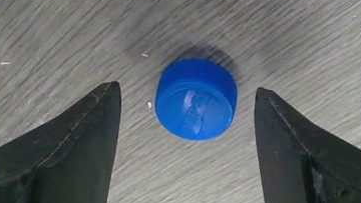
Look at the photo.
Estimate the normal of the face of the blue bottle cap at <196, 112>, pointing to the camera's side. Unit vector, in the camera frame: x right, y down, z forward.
[-0.15, 0.53, -0.83]
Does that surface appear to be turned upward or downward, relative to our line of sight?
downward
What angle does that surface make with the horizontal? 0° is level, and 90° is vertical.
6 degrees
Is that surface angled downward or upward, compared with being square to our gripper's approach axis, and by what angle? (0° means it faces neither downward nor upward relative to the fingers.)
25 degrees upward
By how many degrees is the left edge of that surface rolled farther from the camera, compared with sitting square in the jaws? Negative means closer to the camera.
7
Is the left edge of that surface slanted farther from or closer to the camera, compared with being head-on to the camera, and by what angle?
8 degrees farther from the camera
